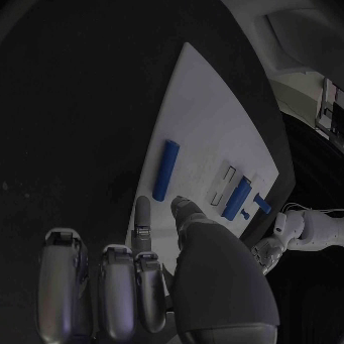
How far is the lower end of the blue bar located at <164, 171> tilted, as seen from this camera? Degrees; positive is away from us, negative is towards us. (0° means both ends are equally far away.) 16
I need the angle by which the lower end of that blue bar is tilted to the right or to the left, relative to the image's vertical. To the left by 15°
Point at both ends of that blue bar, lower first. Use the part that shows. <157, 200> and <173, 141>
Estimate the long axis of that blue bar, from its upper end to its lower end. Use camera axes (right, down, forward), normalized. x=-0.33, y=0.91, z=0.25
